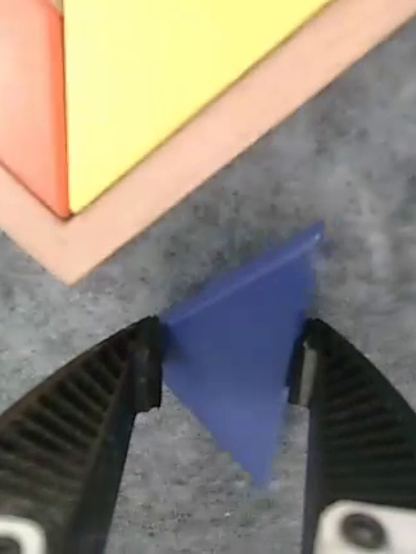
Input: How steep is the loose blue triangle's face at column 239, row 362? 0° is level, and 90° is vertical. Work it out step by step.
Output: Normal (right, down, forward): x=-0.02, y=0.53, z=-0.85
Up: x=0.00, y=0.50, z=-0.86
Result: 2°
